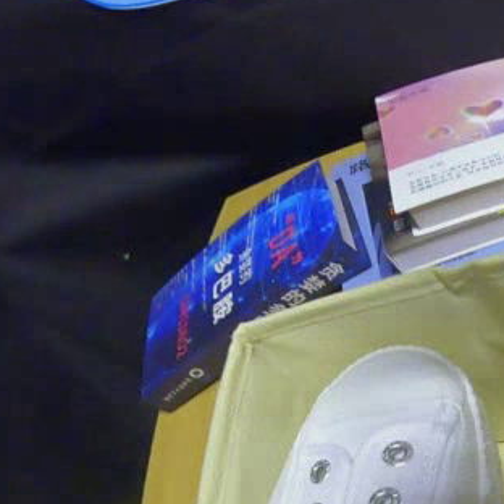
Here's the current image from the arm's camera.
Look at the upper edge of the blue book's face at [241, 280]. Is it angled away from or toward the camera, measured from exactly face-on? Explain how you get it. Normal (right, down, forward): (-0.75, -0.50, -0.44)
Result: Away
